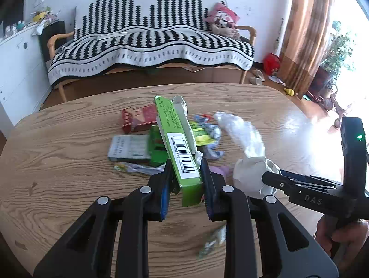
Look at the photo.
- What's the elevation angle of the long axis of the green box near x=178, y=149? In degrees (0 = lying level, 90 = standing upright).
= 1°
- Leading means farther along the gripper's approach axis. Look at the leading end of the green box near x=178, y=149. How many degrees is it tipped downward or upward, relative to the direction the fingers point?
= 33° up
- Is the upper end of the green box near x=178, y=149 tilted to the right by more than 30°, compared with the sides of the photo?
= Nope
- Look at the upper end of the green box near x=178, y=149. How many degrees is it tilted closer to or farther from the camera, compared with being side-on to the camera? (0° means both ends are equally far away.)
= 39° farther
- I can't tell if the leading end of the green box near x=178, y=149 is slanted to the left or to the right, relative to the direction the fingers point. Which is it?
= Left
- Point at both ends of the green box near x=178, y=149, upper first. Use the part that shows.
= x=161, y=95 and x=197, y=203
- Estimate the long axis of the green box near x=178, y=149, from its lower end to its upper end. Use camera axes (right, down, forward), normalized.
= (-0.29, -0.76, 0.58)
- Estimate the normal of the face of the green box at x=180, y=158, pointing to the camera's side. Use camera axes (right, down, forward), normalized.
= (0.15, -0.65, -0.75)
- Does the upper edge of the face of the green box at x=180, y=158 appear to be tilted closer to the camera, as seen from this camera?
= Nope
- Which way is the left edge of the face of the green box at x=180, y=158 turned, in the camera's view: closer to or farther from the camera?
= Closer
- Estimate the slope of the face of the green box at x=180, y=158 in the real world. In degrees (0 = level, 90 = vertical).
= 4°
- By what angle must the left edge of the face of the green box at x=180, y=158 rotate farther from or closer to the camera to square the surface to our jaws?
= Turn it 8° farther from the camera
